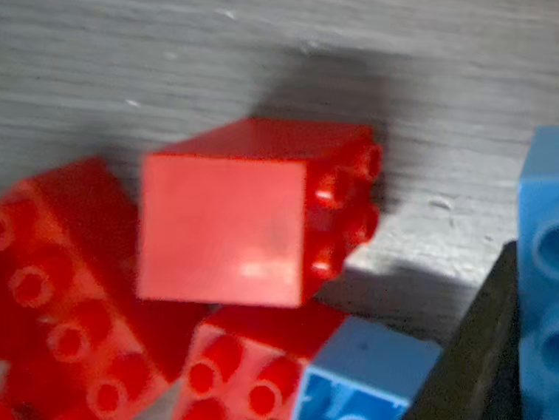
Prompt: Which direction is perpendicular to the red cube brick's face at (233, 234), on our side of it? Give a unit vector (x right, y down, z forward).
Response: x=-0.55, y=0.33, z=-0.77

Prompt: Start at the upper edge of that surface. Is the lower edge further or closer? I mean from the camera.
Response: further

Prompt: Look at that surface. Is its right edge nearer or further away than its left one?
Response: nearer

